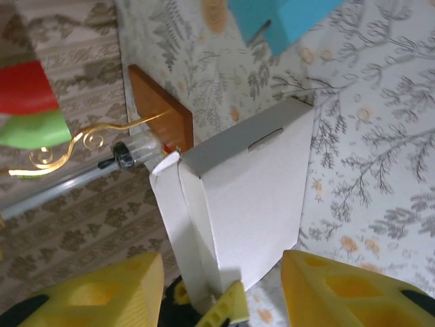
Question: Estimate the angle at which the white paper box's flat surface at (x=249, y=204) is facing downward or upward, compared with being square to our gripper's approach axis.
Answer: down by 8°

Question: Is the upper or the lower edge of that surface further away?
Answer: lower

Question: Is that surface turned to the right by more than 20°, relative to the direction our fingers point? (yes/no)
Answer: yes

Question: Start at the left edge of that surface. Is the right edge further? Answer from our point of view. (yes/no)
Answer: yes

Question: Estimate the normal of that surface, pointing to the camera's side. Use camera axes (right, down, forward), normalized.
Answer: (0.65, 0.40, -0.64)

